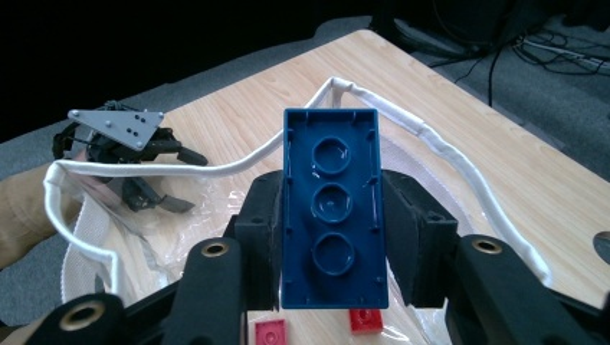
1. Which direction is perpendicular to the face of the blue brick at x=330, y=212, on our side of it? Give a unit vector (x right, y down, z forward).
(-0.03, -0.25, -0.97)
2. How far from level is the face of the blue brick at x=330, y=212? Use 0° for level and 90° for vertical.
22°.
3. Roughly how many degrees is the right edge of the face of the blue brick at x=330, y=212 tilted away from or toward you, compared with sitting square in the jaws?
2° toward.
